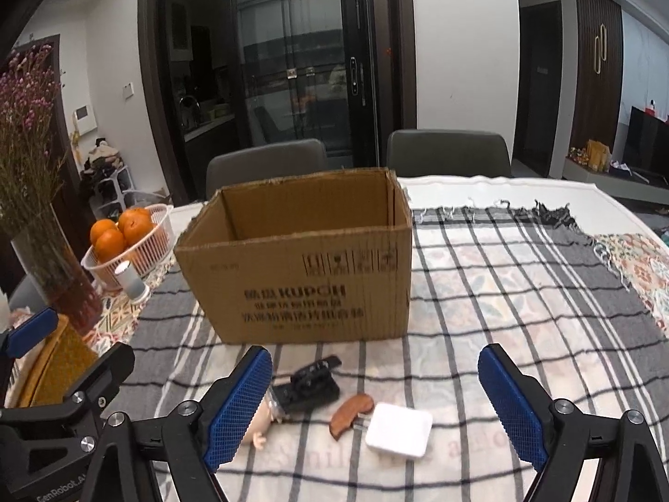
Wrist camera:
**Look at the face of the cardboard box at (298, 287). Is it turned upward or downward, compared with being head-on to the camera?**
down

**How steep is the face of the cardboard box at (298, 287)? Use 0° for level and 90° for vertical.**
89 deg

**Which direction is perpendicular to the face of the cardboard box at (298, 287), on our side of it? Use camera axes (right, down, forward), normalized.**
(-0.05, 0.59, -0.81)

